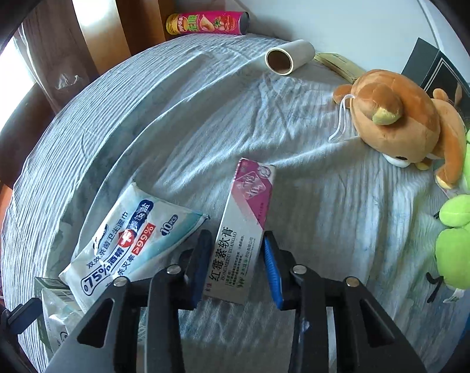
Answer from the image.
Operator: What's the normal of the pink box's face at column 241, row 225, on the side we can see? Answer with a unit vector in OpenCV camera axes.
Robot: (0.04, -0.45, -0.89)
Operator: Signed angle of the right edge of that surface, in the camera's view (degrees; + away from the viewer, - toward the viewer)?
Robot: 4
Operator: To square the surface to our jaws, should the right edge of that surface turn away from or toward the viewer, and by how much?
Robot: Turn it toward the viewer by 2 deg.
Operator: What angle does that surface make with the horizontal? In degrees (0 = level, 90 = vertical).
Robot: 3 deg.
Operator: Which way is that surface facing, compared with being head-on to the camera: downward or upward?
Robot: Up.
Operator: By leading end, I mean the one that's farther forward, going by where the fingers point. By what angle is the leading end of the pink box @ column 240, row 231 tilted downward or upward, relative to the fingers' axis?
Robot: Up by 49 deg.
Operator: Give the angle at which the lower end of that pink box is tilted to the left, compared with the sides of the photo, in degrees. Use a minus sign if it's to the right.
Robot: 14
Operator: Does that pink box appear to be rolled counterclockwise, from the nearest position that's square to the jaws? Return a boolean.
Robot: False
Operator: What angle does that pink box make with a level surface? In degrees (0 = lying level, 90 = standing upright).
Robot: 1 deg.
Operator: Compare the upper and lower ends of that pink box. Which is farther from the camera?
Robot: Upper.
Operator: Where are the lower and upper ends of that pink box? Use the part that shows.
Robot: column 223, row 300 and column 257, row 161
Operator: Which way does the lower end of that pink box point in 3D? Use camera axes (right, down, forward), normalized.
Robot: (-0.24, 0.86, -0.44)
